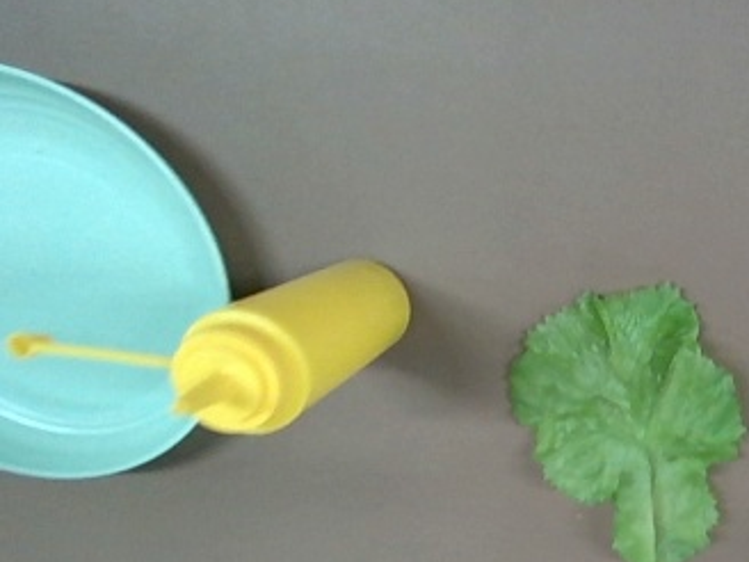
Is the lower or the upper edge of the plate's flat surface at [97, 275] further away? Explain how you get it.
Normal (right, down, forward): x=-0.35, y=0.16, z=-0.92
Result: lower
